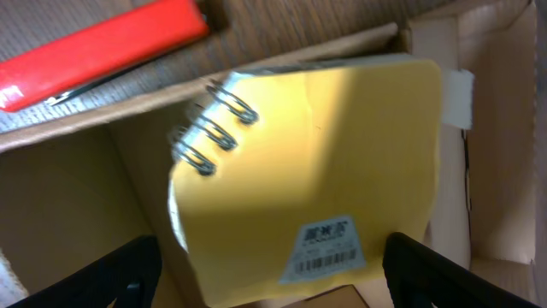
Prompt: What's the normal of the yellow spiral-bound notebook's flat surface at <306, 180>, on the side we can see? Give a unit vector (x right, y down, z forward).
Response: (0.18, 0.30, -0.94)

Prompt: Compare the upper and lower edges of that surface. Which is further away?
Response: lower

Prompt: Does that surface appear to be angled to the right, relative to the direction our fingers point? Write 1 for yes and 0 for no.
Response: 1

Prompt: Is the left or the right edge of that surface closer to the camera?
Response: left

